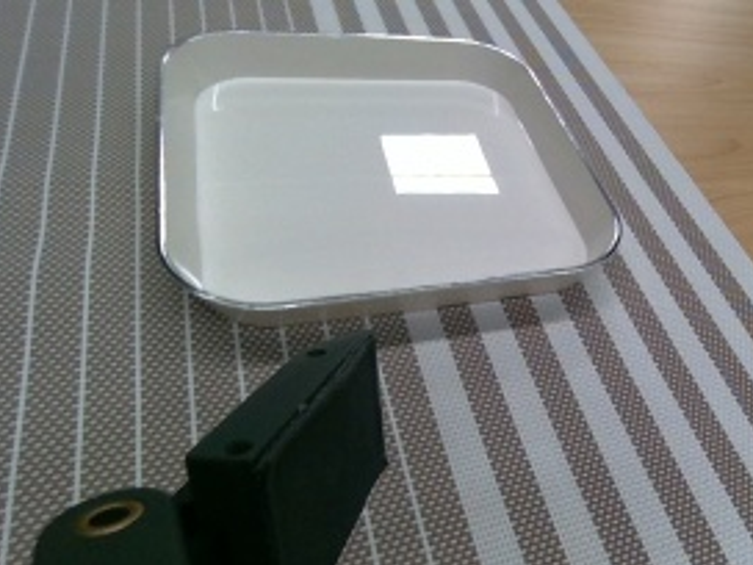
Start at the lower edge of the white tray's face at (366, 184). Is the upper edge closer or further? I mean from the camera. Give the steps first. Normal (right, down, forward): [0.01, -0.67, -0.74]
Result: further
